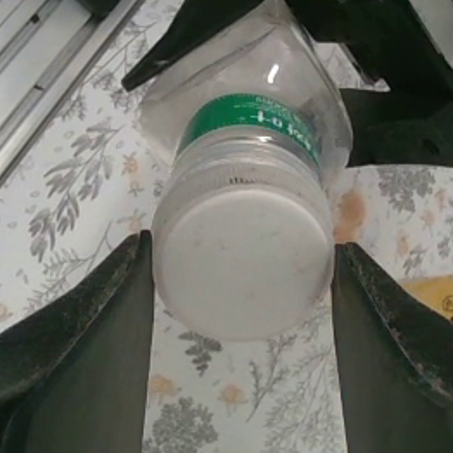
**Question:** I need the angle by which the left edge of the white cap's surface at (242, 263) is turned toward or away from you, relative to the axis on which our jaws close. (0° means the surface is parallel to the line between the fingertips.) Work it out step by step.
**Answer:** Normal (right, down, forward): x=-0.01, y=0.44, z=-0.90
Line between the fingertips: x=1.00, y=0.01, z=-0.04
Result: 2 degrees toward

